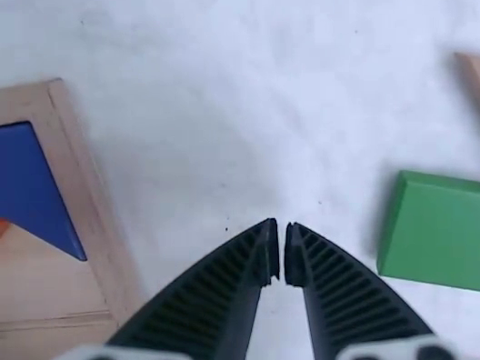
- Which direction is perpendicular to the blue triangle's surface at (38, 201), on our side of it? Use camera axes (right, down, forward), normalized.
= (-0.15, 0.45, -0.88)
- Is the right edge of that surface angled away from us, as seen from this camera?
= no
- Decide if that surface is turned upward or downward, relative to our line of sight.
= down
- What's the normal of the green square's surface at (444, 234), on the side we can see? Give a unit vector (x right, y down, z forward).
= (-0.19, 0.39, -0.90)
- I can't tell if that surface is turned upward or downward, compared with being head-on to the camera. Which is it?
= down
